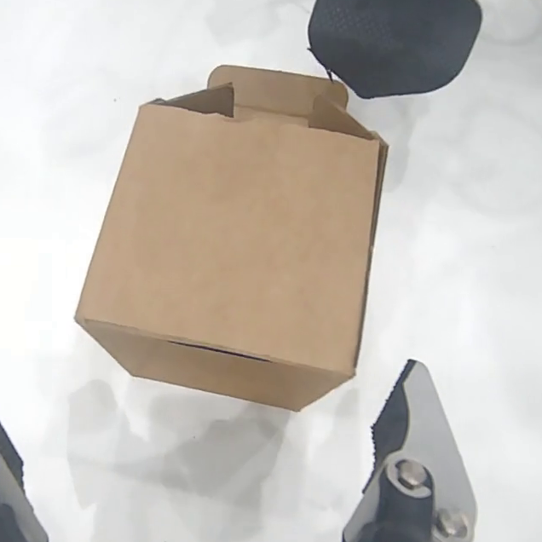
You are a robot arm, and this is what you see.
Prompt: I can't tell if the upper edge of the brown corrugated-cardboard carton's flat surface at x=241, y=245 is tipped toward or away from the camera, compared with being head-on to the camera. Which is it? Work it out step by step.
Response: Normal (right, down, forward): [0.11, -0.42, -0.90]
Result: Away.

